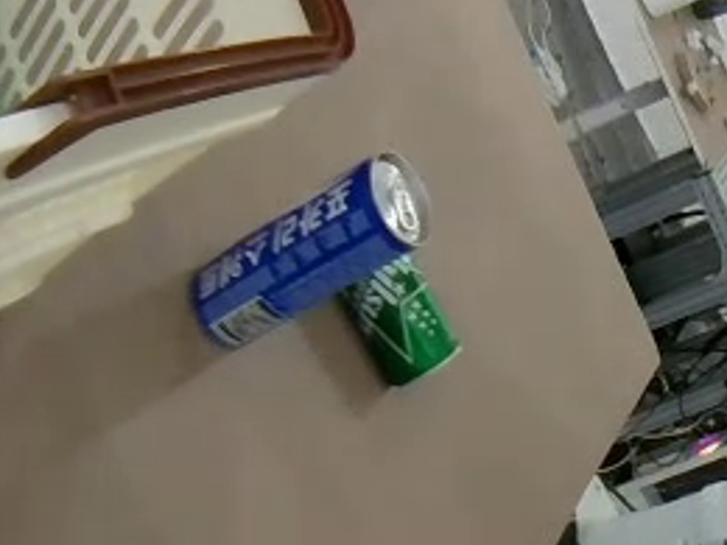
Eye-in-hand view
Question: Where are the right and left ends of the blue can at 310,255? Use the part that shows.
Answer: 424,189 and 199,325

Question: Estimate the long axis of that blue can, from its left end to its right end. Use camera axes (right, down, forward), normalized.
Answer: [0.81, -0.43, -0.40]

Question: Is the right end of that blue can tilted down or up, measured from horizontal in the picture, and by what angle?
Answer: 31 deg up

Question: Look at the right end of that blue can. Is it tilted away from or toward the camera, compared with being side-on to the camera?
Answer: toward the camera

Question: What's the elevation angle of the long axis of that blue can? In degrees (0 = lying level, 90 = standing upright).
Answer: 82 deg

